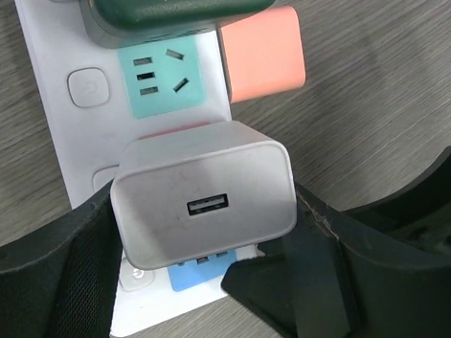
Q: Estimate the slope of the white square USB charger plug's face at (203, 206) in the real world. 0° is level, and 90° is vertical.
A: 12 degrees
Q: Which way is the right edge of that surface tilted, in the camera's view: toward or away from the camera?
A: away
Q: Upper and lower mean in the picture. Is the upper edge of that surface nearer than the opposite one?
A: yep
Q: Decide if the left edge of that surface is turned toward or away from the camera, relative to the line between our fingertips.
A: toward
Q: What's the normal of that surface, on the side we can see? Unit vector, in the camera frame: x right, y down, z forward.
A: x=0.19, y=0.20, z=-0.96
